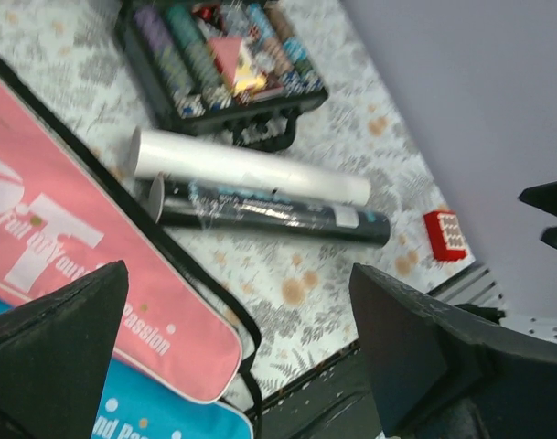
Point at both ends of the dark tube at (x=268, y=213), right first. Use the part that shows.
(x=390, y=230) and (x=149, y=196)
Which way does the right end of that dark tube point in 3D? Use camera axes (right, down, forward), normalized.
[0.84, 0.11, 0.53]
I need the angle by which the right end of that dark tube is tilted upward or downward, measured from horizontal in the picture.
8 degrees downward
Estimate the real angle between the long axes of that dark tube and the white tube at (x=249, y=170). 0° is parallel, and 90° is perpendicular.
1 degree
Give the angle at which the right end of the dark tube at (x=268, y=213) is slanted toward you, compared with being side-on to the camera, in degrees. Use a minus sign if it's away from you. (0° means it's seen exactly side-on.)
-34
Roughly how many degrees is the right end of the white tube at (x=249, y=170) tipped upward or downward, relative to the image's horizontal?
11 degrees downward
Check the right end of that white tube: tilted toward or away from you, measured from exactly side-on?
Away from me
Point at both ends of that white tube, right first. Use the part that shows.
(x=370, y=195) and (x=128, y=145)
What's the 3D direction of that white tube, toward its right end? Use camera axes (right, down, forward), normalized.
[0.83, 0.12, 0.54]
